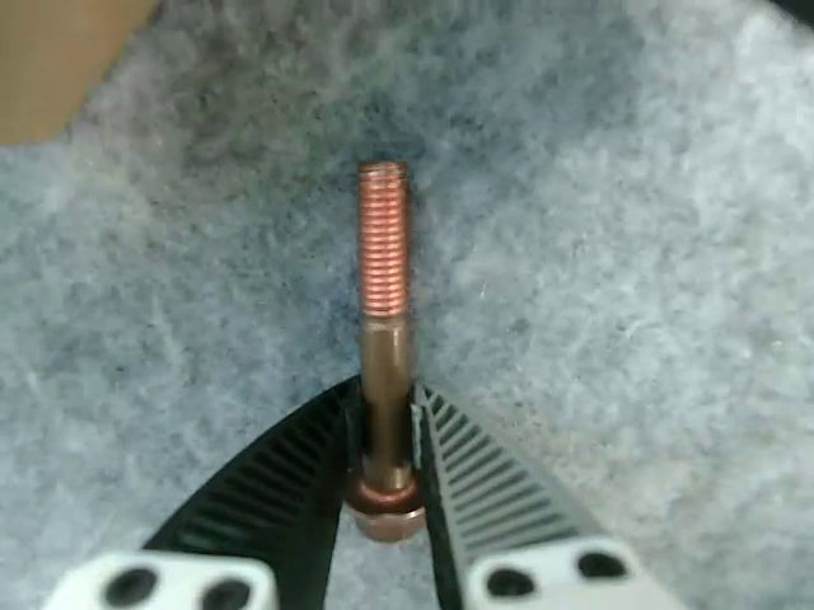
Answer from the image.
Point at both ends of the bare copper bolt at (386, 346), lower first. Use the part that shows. (387, 540) and (384, 162)
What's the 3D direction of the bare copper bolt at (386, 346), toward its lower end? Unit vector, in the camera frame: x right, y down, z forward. (0.00, 0.97, 0.23)
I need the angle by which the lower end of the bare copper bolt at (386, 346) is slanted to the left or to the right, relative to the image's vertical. 0 deg.
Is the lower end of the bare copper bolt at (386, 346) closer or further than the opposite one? Further.
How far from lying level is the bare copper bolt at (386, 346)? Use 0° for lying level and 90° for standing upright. 7 deg.
